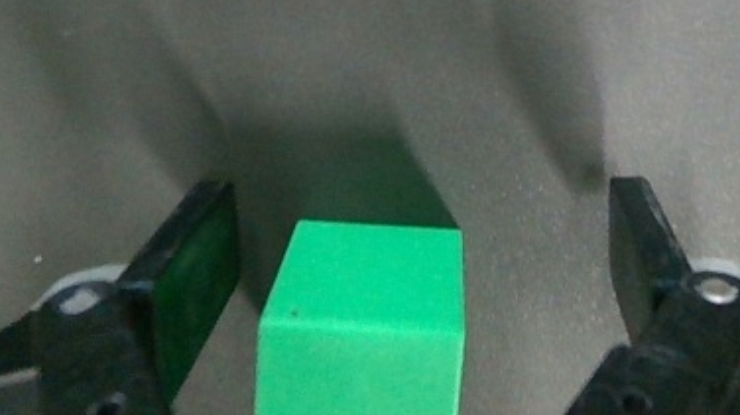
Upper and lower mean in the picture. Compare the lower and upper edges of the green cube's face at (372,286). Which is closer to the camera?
lower

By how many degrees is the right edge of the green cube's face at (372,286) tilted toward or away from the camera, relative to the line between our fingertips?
away by 6 degrees

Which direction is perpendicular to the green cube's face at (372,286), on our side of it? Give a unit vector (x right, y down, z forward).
x=0.03, y=-0.81, z=-0.59

